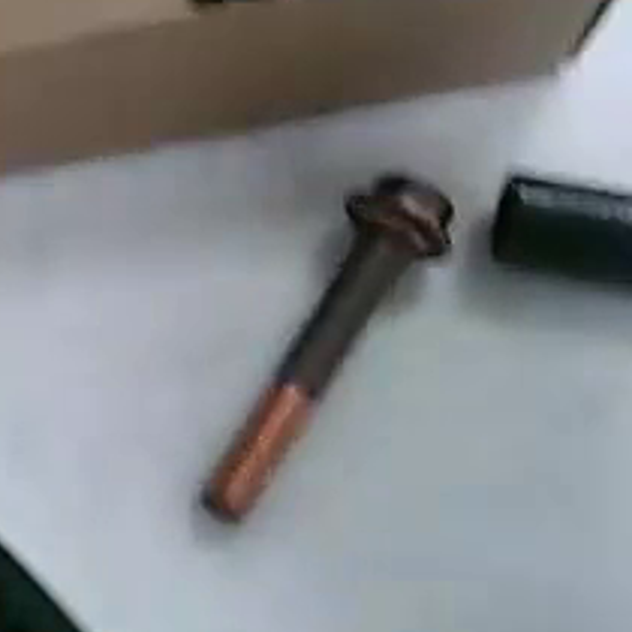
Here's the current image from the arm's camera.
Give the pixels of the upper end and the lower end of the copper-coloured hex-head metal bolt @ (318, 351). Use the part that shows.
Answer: (421, 181) and (218, 517)
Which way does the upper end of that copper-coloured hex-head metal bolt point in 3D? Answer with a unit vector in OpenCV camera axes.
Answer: x=0.47, y=-0.83, z=0.31
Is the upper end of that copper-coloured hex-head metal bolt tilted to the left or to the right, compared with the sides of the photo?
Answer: right
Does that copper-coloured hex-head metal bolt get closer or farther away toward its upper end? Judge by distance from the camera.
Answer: farther away
